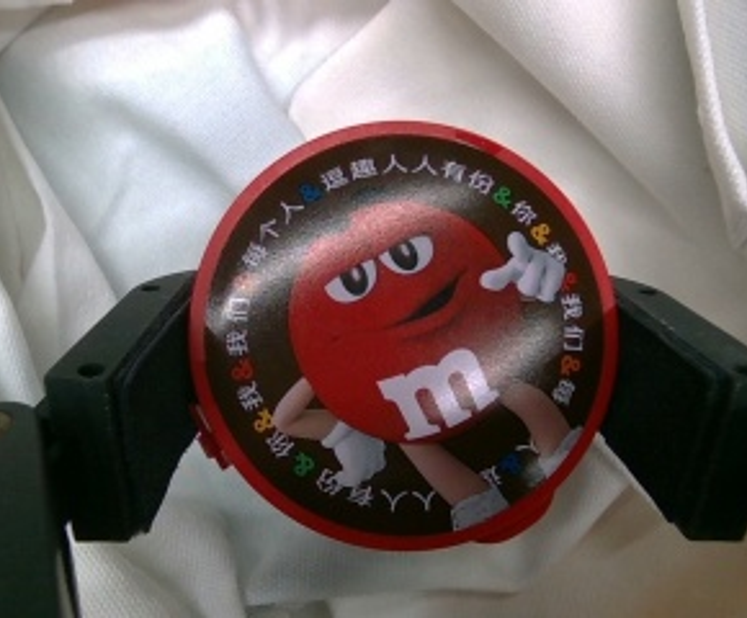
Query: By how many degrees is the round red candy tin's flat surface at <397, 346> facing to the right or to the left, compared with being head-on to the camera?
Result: 5° right
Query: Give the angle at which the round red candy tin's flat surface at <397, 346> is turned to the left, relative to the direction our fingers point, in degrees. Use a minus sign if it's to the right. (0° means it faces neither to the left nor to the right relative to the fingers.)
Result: 0
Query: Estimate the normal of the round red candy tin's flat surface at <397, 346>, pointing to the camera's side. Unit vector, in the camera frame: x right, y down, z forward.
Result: (0.04, -0.03, -1.00)
